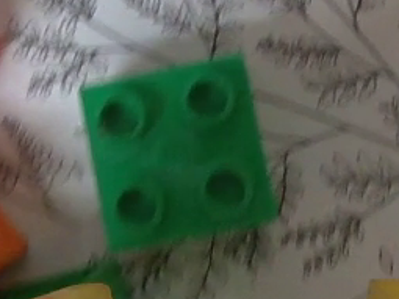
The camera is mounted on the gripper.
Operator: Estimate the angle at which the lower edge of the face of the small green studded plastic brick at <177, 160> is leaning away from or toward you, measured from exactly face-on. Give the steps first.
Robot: Normal (right, down, forward): x=-0.10, y=0.03, z=-0.99
Result: Away by 3 deg.
